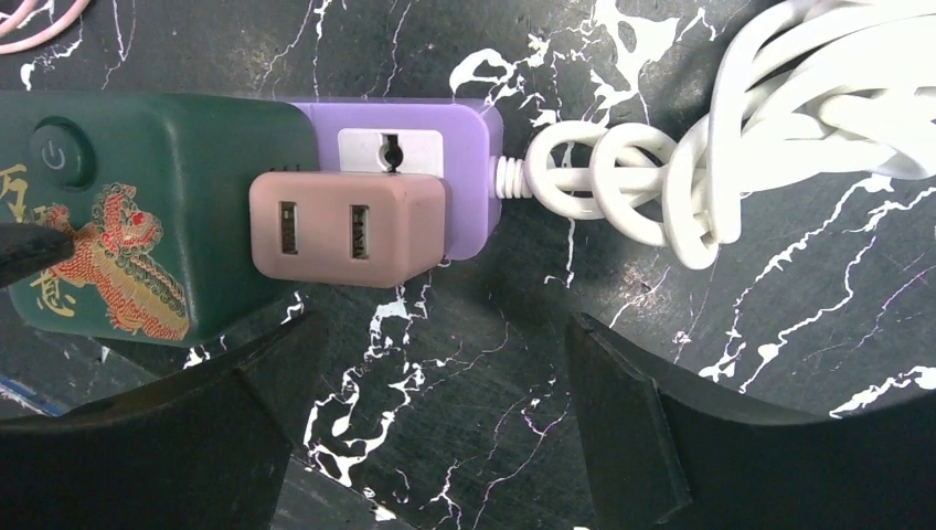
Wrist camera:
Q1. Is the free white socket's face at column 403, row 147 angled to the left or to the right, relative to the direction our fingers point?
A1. left

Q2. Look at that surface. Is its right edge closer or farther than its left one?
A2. closer

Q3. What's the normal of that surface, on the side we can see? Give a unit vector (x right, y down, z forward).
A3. (-0.18, 0.34, -0.92)

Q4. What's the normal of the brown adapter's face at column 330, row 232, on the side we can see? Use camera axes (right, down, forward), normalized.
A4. (-0.18, 0.21, -0.96)

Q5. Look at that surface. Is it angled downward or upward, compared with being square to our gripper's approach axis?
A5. up

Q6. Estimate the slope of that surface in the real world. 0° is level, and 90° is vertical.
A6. 9°

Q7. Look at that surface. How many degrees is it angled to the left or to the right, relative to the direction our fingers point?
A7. 14° left

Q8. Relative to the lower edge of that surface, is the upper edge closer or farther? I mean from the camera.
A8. closer

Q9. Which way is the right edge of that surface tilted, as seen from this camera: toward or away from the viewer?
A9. toward

